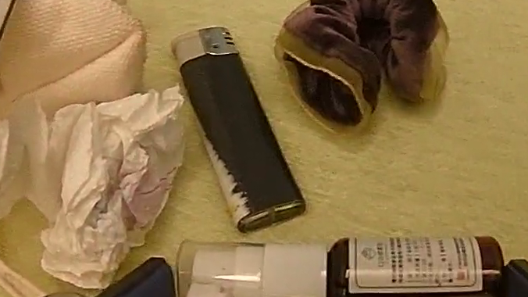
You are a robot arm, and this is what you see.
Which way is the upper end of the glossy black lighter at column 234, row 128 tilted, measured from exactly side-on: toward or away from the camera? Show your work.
Ends: upper column 199, row 28; lower column 272, row 227
Axis, lower to upper (right, down, forward): x=-0.32, y=-0.81, z=0.50
Result: Away.
